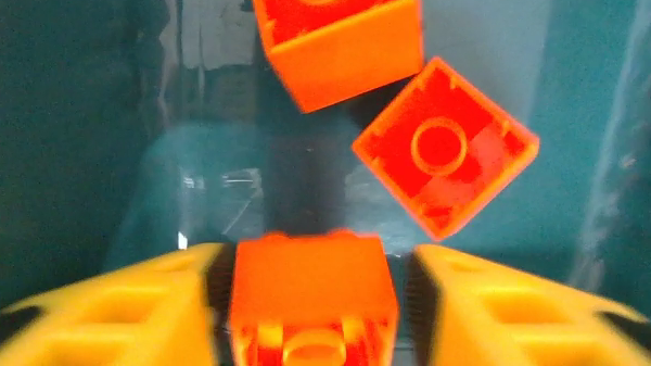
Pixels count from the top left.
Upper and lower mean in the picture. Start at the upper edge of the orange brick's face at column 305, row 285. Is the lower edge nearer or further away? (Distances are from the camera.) nearer
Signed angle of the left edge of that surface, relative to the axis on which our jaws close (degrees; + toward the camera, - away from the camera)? 2
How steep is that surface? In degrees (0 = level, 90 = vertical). 72 deg
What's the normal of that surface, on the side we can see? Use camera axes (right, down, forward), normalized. x=0.02, y=-0.73, z=-0.68
